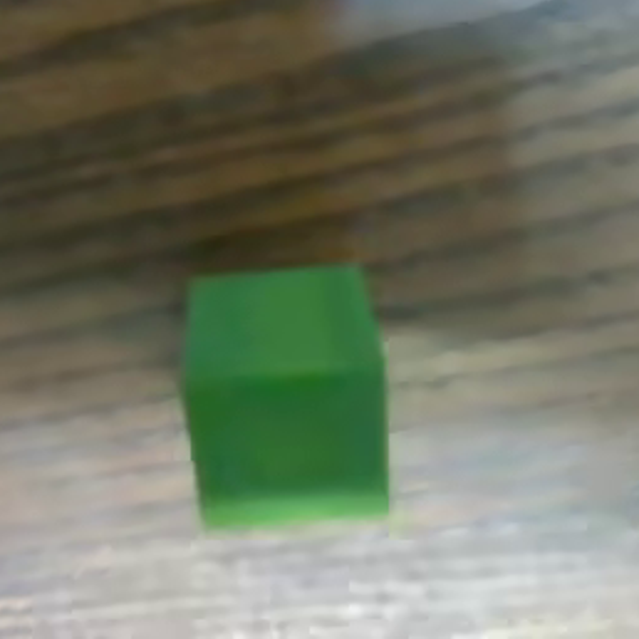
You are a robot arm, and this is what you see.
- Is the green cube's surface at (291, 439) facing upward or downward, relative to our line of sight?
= down
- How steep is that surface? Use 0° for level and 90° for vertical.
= 9 degrees
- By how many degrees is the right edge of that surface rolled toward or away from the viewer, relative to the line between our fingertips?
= away by 2 degrees
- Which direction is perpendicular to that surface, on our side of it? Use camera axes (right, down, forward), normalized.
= [0.08, 0.38, -0.92]
